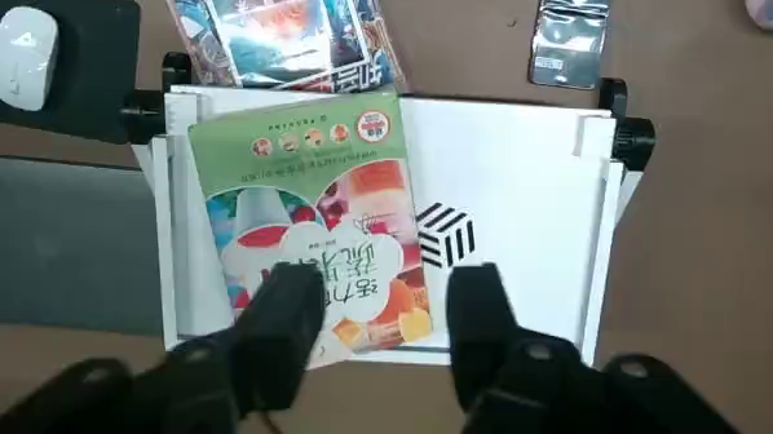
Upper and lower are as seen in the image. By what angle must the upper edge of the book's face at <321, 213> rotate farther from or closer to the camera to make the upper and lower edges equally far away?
Turn it farther from the camera by 20 deg
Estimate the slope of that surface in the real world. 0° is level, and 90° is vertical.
13 deg
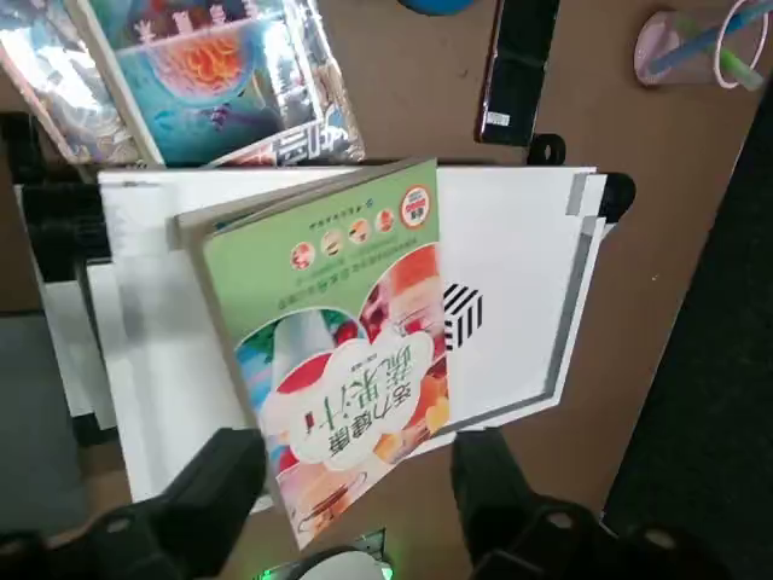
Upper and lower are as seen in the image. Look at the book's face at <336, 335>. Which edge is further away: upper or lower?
The lower edge
